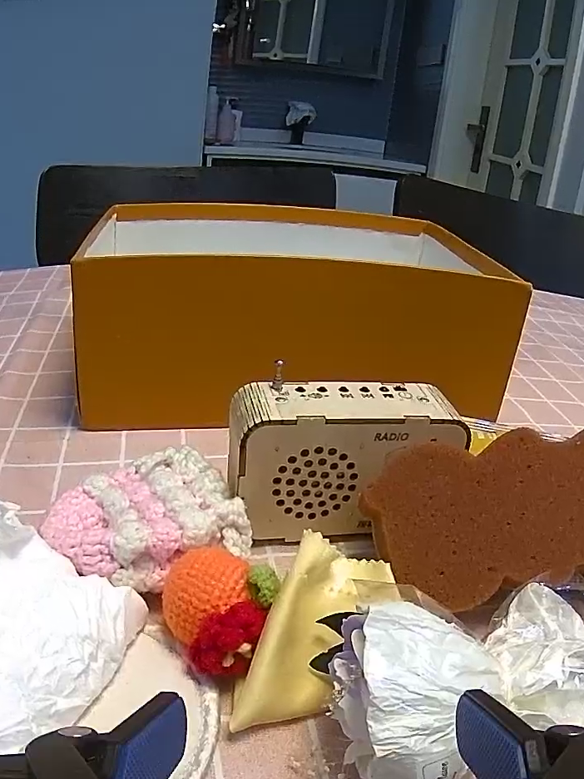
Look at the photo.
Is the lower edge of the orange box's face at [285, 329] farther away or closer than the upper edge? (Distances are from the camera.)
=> Farther away
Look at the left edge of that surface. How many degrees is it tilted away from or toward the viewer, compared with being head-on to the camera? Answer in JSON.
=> {"direction": "toward", "degrees": 8}
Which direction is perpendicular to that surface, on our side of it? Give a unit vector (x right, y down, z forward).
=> x=0.14, y=0.45, z=-0.88
